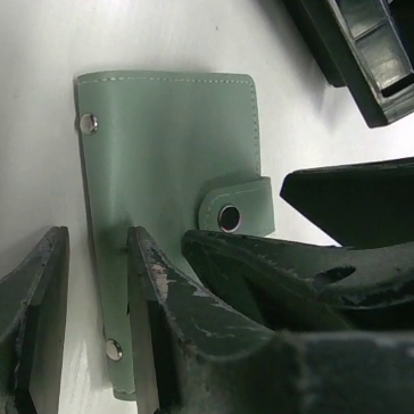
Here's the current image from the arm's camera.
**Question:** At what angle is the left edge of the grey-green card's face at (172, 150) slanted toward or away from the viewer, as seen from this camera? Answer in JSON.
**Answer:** {"direction": "toward", "degrees": 42}

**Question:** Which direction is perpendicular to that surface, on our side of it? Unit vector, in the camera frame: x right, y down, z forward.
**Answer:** (0.72, 0.00, -0.69)

